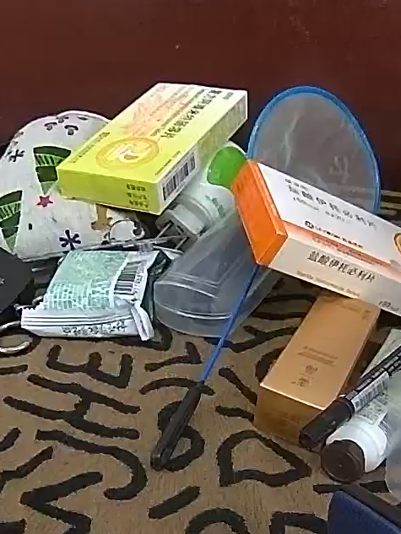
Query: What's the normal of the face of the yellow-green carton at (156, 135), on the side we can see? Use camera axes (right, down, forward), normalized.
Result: (-0.10, -0.77, -0.63)
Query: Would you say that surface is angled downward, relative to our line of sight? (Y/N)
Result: N
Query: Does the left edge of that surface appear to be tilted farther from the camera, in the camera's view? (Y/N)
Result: Y
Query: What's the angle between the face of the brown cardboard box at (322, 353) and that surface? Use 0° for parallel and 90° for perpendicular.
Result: 11 degrees.
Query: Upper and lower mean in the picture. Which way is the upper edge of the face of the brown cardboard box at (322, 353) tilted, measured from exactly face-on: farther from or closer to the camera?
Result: Farther from the camera.
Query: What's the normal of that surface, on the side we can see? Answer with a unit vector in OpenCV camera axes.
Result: (0.03, -0.86, -0.51)
